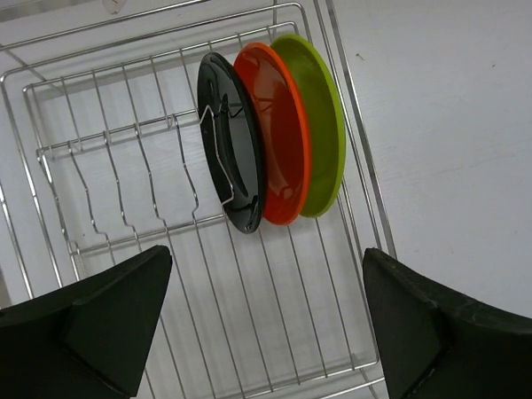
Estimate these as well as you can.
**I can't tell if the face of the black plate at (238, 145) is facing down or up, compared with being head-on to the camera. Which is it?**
Down

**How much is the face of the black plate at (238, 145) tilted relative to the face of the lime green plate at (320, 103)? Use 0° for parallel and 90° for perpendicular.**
2 degrees

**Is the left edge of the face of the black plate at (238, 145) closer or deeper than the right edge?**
Deeper

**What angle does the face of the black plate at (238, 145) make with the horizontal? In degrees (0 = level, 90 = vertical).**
70 degrees

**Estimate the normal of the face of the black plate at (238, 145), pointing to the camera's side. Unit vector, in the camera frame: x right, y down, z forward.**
(-0.90, 0.23, -0.36)

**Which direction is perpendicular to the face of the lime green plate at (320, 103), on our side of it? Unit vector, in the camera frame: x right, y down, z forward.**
(-0.91, 0.19, -0.38)

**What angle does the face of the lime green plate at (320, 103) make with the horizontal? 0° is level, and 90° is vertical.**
69 degrees

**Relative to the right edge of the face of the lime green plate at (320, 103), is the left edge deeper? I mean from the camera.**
Yep

